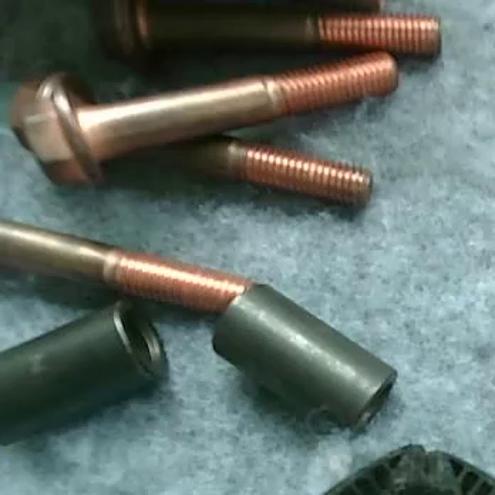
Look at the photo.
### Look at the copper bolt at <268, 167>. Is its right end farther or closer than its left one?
Closer.

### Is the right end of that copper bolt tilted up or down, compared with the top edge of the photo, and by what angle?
Down by 11°.

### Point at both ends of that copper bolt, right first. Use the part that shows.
<372, 187> and <153, 145>

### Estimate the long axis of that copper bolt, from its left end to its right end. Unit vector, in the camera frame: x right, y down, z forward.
(0.95, 0.15, -0.28)

